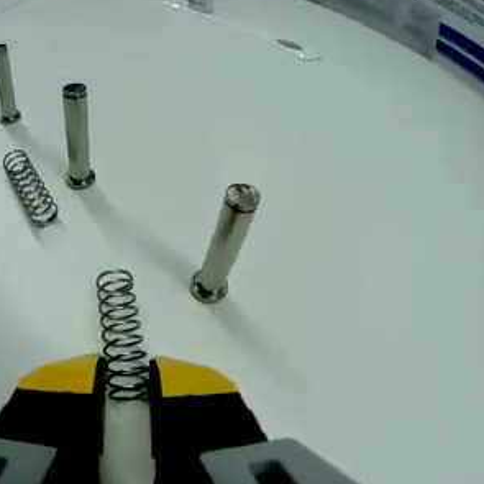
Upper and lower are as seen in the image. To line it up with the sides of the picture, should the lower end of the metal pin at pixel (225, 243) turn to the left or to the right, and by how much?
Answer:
turn it right by 20 degrees
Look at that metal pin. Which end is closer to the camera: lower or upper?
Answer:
upper
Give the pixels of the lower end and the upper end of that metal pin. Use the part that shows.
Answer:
(202, 302) and (246, 183)
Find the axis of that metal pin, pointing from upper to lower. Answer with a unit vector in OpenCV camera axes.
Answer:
x=-0.26, y=0.61, z=0.75
